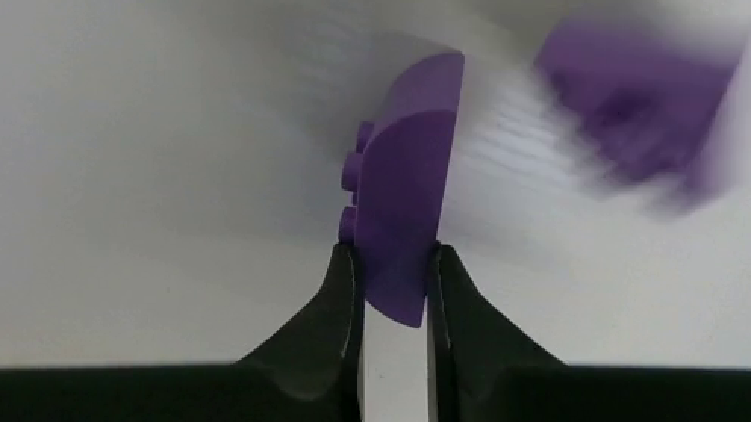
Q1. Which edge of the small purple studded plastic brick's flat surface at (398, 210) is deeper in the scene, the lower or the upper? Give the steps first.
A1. Normal (right, down, forward): x=-0.10, y=0.53, z=-0.84
Result: lower

